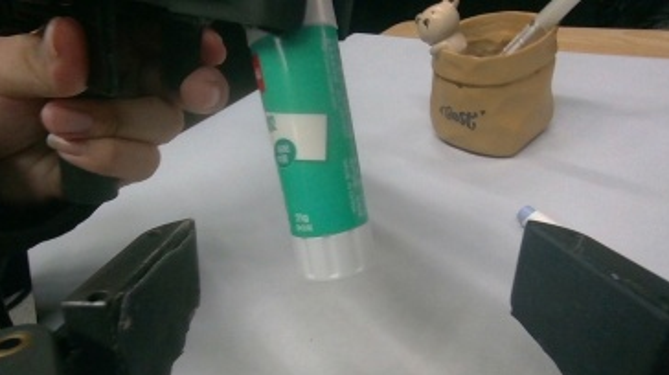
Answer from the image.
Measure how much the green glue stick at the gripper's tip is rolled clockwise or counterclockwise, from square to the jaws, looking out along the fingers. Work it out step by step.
Ends: upper (285, 6); lower (342, 277)
Axis, lower to upper (right, down, forward): x=-0.21, y=-0.98, z=-0.05
Fingers: x=-0.05, y=-0.23, z=0.97
Result: 13 degrees CCW
